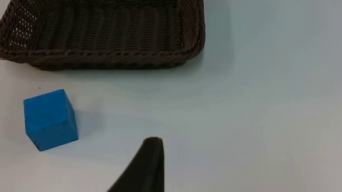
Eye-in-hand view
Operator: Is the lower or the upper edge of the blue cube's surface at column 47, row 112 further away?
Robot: Upper
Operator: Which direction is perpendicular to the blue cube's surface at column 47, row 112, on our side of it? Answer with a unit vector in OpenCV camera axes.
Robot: x=-0.02, y=-0.55, z=-0.84
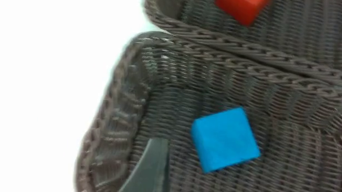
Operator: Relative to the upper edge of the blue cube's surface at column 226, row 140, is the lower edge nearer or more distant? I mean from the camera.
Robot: Nearer
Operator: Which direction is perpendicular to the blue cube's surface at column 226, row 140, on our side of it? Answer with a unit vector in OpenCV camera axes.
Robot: x=0.03, y=-0.29, z=-0.96
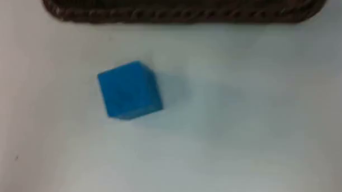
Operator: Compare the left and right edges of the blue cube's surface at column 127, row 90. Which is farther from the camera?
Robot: Left
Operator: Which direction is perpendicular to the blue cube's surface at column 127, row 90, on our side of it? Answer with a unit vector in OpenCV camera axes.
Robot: x=-0.24, y=-0.11, z=-0.96
